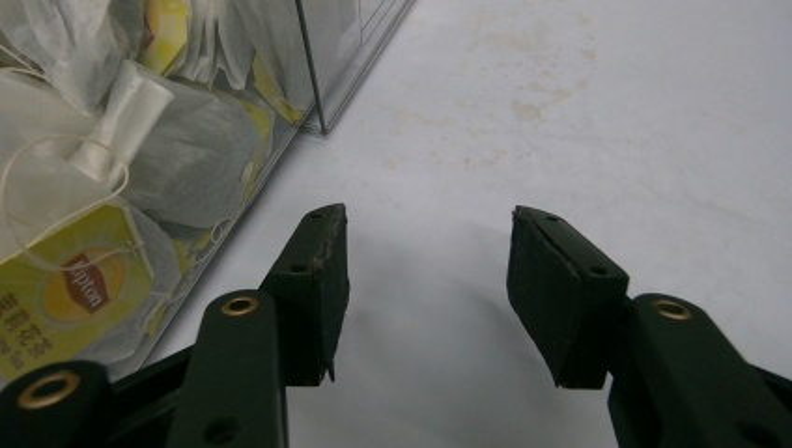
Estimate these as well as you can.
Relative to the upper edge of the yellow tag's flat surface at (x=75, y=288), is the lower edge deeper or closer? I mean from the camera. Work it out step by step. Normal (right, down, forward): [0.91, 0.32, -0.27]
Result: deeper
